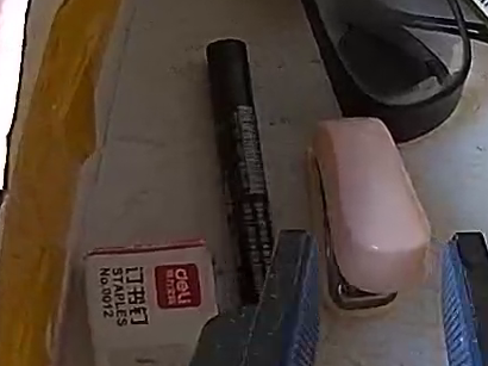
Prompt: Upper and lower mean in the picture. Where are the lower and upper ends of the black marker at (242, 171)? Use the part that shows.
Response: (263, 303) and (225, 39)

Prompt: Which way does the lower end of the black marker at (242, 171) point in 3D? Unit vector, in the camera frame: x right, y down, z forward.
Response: x=0.14, y=0.96, z=-0.23

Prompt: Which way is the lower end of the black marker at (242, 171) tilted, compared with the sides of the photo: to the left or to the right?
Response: to the right

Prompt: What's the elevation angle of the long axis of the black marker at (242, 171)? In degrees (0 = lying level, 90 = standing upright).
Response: 0 deg

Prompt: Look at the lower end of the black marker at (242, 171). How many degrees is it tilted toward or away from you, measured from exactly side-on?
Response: toward me by 15 deg

